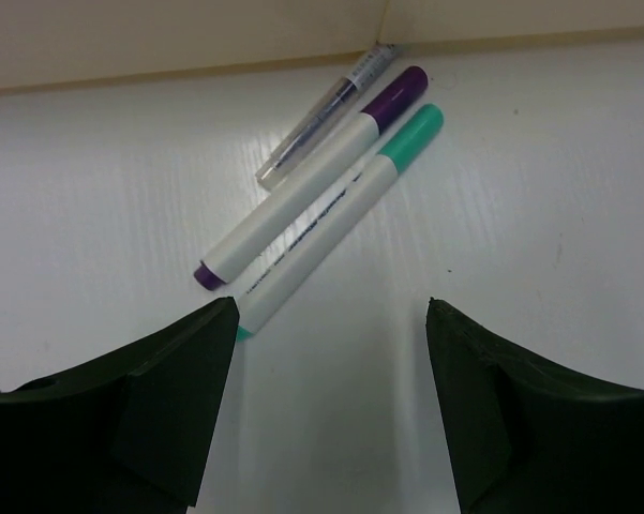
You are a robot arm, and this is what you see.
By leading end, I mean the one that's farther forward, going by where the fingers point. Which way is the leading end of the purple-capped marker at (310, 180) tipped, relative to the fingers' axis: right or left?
Right.
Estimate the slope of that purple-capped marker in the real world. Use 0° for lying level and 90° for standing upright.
2°.
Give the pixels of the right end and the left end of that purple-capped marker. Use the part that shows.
(424, 72) and (201, 284)
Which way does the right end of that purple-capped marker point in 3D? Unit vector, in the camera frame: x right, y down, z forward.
(0.72, -0.70, 0.04)
